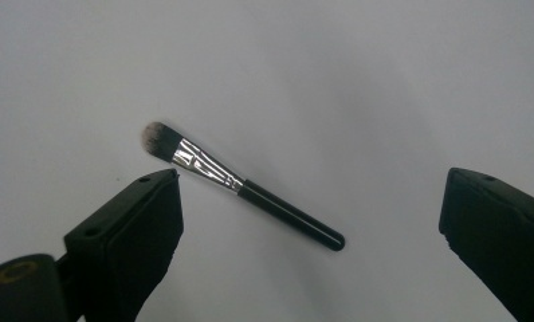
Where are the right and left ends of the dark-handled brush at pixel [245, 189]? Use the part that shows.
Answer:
[343, 245] and [143, 131]
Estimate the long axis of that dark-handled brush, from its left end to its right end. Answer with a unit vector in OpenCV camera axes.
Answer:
x=0.87, y=0.49, z=-0.07
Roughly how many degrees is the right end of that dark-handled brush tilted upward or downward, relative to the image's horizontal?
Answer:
30 deg downward
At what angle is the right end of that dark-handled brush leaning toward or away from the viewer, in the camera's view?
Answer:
5 deg toward the viewer
